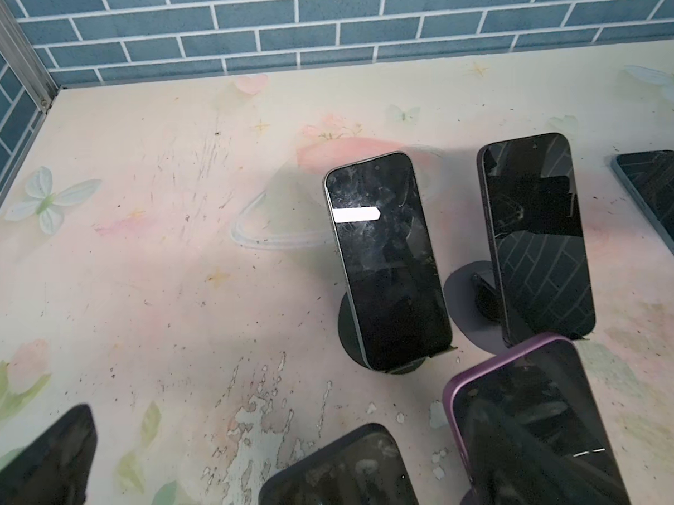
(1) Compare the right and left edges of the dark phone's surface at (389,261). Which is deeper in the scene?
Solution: Right.
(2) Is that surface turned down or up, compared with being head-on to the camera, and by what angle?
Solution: 7° down.
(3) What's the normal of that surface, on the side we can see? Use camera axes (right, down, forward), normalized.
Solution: (0.25, 0.10, -0.96)
